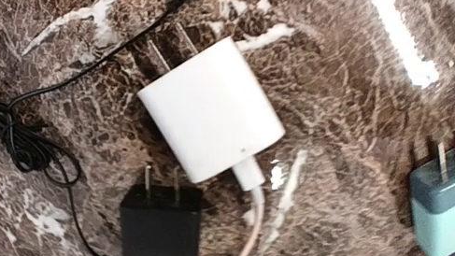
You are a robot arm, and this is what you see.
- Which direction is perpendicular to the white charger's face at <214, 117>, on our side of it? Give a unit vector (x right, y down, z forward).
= (0.02, 0.22, -0.98)
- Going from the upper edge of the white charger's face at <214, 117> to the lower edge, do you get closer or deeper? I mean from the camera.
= Deeper.
